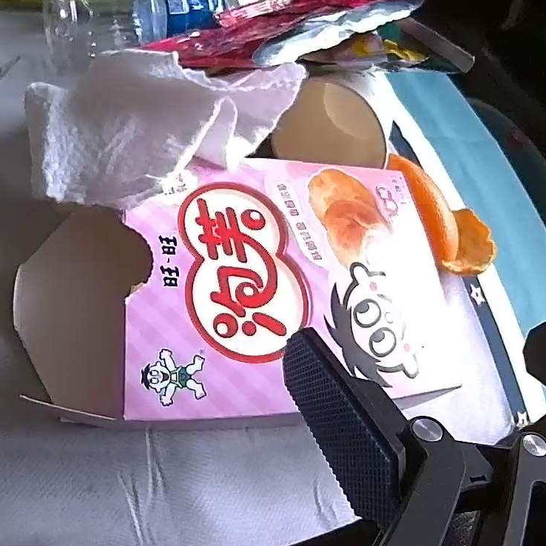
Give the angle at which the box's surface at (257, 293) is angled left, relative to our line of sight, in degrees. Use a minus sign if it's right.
-23
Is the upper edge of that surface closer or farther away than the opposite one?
farther away
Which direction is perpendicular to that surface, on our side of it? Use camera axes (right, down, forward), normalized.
x=0.38, y=-0.46, z=-0.80
